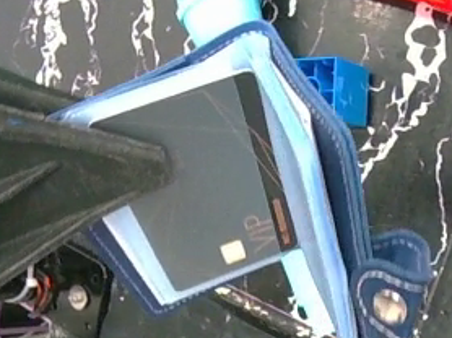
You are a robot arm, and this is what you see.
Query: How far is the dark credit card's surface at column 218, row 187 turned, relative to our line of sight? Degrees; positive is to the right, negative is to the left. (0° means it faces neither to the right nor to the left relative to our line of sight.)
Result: 12
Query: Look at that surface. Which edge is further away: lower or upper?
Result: lower
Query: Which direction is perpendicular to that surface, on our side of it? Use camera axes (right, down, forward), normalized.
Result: [0.18, 0.52, -0.83]
